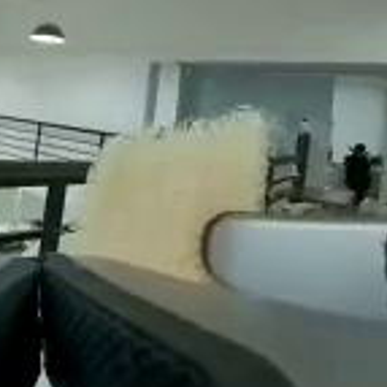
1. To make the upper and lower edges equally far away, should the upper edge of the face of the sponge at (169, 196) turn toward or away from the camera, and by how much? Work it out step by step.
Normal (right, down, forward): [0.01, -0.03, -1.00]
Result: turn it 2 degrees toward the camera
